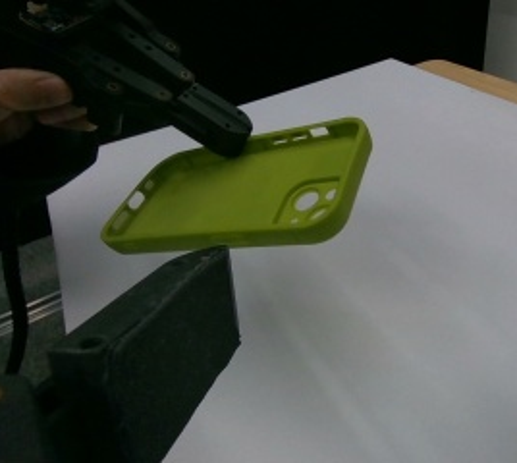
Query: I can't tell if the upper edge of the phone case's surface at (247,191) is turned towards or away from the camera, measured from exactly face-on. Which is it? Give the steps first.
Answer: Normal (right, down, forward): (-0.54, -0.61, -0.58)
Result: away
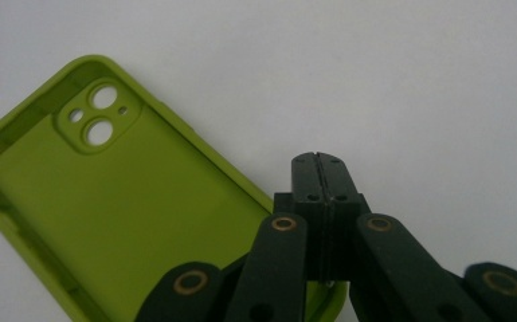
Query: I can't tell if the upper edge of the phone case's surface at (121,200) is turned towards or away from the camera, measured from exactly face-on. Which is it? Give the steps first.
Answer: Normal (right, down, forward): (-0.12, -0.29, -0.95)
Result: away
